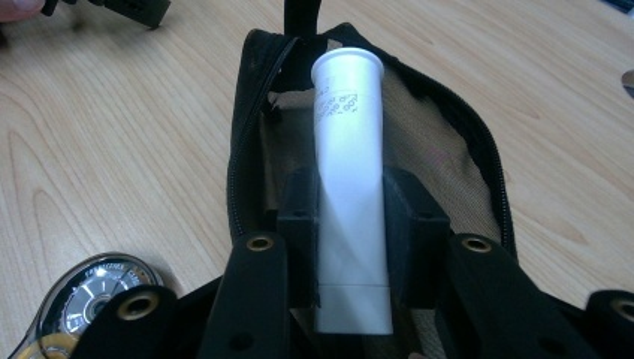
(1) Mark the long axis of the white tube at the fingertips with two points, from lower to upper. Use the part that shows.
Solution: (356, 333) and (346, 48)
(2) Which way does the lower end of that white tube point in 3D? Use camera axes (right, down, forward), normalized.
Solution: x=0.00, y=0.96, z=-0.29
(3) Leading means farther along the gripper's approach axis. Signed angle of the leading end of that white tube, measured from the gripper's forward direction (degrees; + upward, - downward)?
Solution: 55
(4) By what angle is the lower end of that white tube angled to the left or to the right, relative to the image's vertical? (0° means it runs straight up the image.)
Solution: 2° to the right
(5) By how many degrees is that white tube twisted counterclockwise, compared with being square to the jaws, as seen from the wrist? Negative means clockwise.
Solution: 0
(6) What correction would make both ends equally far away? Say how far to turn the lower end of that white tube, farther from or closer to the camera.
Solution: turn it 18° farther from the camera
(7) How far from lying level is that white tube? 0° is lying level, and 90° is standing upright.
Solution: 13°
